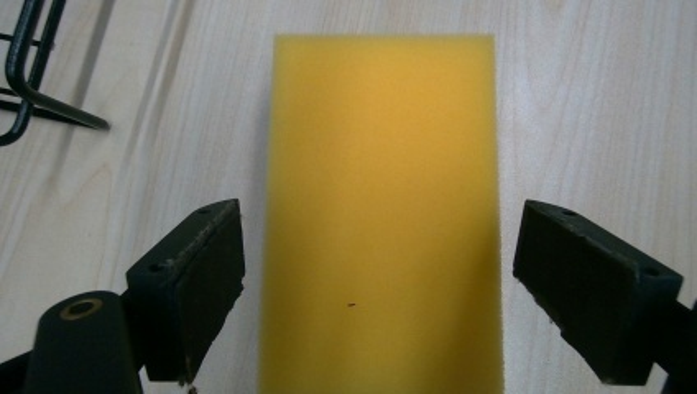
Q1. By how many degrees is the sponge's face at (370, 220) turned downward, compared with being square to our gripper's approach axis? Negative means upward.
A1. -24

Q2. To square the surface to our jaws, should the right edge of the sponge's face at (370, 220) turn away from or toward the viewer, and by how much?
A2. turn it 2° away from the viewer

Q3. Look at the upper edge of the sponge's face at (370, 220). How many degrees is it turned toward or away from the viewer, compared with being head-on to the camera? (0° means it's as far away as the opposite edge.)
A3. 3° away from the viewer

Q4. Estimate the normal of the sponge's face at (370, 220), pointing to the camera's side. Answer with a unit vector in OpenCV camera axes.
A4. (-0.03, -0.12, -0.99)

